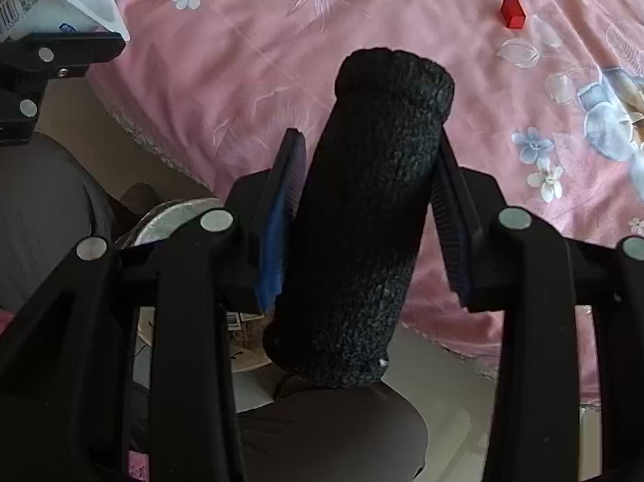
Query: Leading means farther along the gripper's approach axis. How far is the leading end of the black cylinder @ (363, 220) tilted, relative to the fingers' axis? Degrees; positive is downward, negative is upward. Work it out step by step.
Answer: Ends: upper (401, 51); lower (320, 384)
Axis, lower to upper (right, down, forward): [0.25, -0.97, -0.04]
Fingers: [0.08, -0.67, 0.74]
Result: -49
